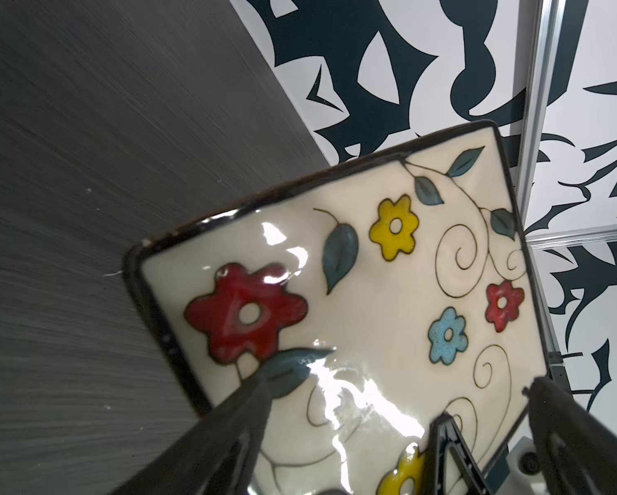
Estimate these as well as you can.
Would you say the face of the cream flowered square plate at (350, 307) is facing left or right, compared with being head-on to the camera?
Right.
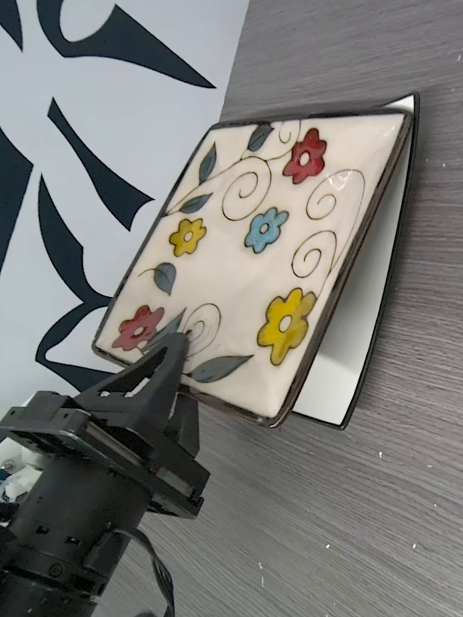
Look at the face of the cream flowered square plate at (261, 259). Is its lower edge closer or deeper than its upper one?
Closer.
